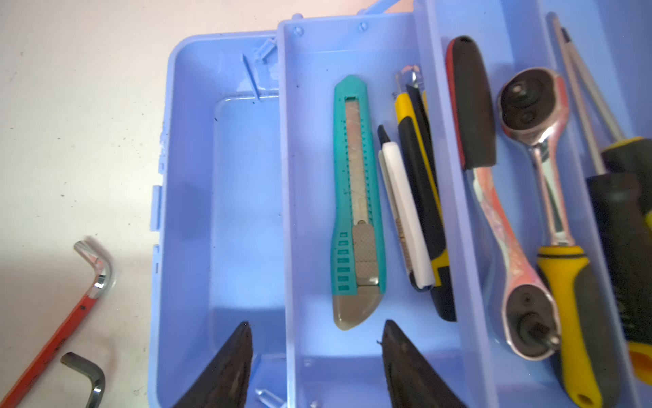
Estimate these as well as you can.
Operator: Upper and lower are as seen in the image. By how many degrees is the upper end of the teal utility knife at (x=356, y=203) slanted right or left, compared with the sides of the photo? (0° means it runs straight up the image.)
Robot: 2° left
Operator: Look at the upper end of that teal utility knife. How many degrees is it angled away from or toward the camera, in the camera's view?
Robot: 17° away
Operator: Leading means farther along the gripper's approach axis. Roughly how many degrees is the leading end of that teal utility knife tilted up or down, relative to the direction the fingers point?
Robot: 50° up
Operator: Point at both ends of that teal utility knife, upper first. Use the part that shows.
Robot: (x=351, y=75) and (x=360, y=331)
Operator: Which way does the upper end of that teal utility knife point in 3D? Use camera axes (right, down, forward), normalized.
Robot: x=-0.01, y=-0.97, z=0.22
